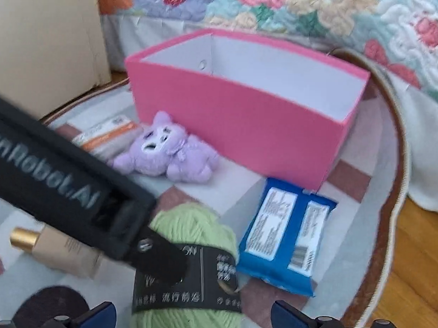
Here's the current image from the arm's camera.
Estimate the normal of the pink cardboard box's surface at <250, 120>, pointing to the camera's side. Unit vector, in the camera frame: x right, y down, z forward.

[-0.55, 0.56, -0.62]

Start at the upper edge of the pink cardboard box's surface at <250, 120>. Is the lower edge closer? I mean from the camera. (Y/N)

N

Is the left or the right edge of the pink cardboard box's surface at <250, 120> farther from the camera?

The left edge.

